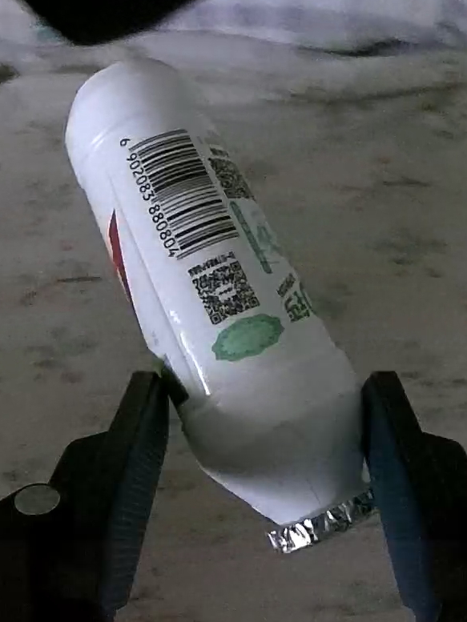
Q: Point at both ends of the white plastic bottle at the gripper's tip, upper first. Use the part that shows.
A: x=113, y=63 and x=335, y=529
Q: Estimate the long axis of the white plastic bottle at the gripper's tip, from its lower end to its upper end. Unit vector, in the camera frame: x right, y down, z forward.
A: x=-0.43, y=-0.88, z=0.19
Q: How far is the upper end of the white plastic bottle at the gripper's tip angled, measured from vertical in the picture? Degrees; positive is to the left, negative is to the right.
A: 26
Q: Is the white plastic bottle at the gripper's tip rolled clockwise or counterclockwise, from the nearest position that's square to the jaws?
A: counterclockwise
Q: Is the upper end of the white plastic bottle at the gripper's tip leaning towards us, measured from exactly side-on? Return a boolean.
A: false
